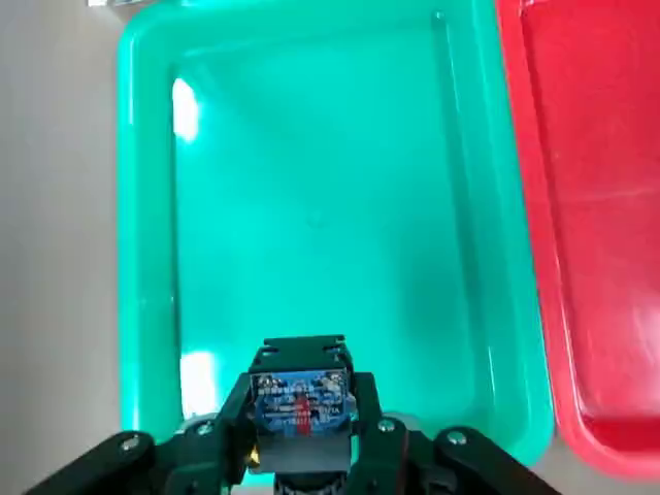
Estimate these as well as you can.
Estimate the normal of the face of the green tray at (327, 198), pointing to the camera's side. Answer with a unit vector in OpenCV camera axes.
(-0.14, -0.13, -0.98)
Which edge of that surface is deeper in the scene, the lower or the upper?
The upper edge
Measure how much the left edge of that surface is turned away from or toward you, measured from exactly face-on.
Away from me by 9°
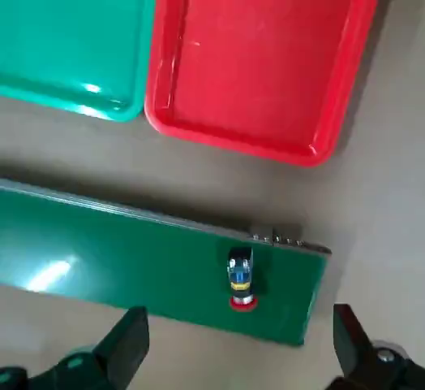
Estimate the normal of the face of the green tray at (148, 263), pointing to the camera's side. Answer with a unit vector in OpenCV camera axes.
(-0.19, 0.27, -0.94)
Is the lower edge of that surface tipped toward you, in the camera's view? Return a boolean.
False
